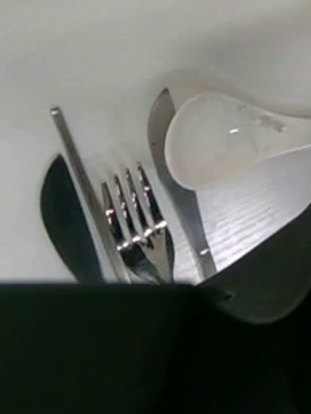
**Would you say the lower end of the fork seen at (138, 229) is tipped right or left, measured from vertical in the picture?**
right

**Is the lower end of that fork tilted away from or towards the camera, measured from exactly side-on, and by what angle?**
away by 20°

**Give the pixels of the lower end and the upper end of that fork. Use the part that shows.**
(162, 286) and (114, 173)

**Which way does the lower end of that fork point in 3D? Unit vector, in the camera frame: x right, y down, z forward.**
[0.36, 0.87, 0.33]

